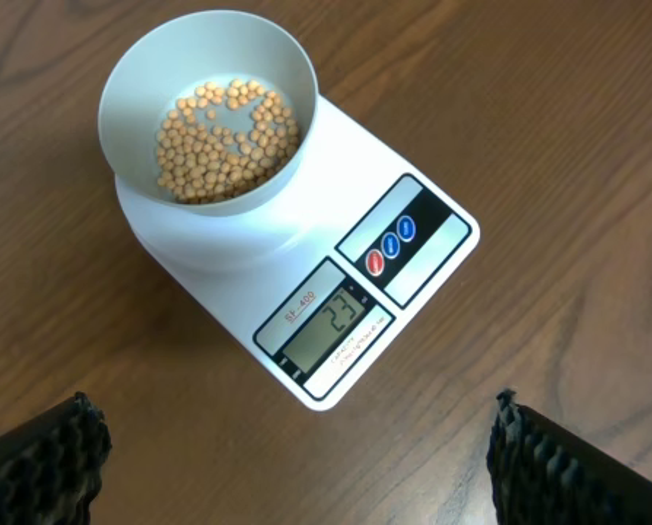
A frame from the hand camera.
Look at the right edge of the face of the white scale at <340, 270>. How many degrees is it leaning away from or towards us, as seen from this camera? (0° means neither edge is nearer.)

4 deg away

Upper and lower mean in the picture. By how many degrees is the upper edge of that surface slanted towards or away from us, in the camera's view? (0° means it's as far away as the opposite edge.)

10 deg away

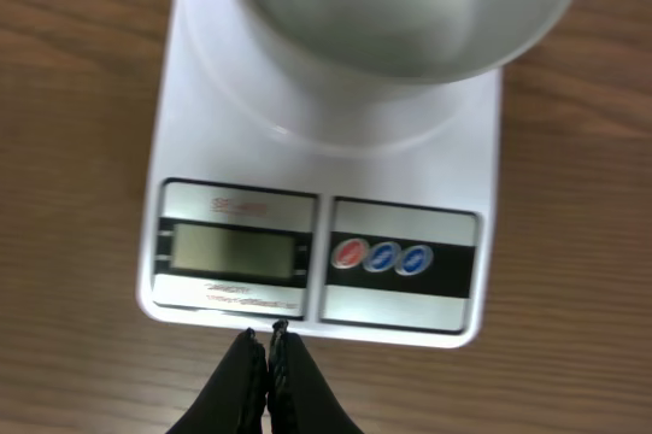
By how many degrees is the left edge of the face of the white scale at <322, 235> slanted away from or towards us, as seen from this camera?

10 deg towards

